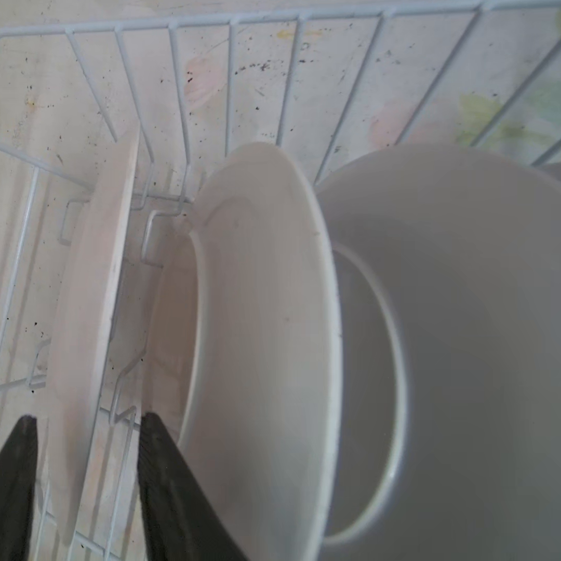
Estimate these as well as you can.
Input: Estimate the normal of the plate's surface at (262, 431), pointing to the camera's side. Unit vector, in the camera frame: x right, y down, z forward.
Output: [-0.69, -0.16, -0.70]
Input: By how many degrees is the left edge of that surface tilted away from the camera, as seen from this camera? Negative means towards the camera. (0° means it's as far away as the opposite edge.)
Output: 47
